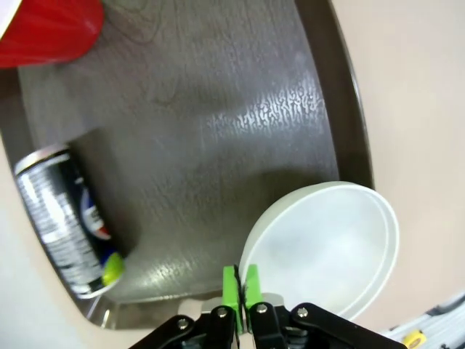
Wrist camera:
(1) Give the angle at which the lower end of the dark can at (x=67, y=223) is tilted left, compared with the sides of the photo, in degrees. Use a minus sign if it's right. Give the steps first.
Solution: Ends: lower (x=104, y=292); upper (x=39, y=150)
Result: -25
